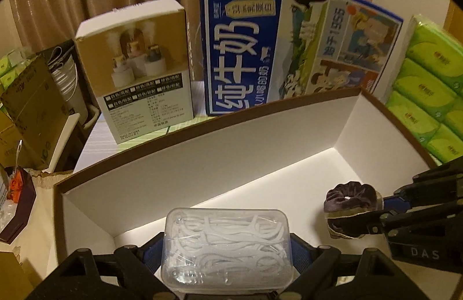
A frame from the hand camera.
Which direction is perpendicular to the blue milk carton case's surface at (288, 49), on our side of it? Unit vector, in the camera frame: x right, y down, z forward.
[0.04, 0.77, -0.64]
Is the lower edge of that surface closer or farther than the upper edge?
farther
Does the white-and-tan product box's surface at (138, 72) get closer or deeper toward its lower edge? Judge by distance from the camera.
deeper
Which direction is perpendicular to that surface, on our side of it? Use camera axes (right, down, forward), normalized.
[0.41, 0.70, -0.58]
